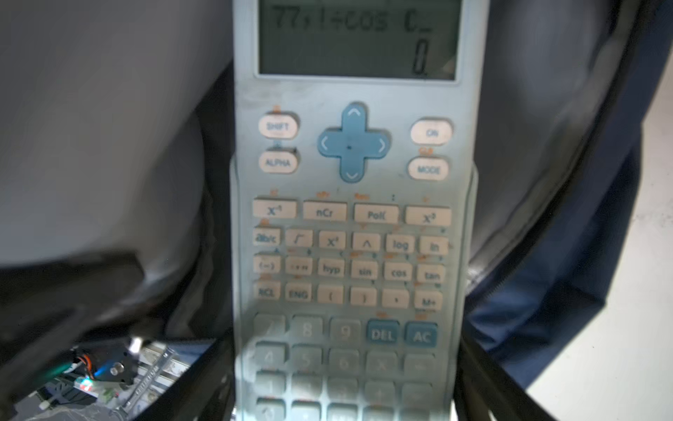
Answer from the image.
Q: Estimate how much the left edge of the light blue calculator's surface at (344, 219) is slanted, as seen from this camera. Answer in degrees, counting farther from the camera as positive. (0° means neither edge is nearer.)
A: 3
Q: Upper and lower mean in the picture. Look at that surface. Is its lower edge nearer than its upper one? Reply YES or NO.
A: NO
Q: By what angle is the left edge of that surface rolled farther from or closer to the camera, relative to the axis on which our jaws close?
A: 4° farther
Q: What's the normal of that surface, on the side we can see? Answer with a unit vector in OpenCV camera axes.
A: [-0.09, 0.15, -0.98]
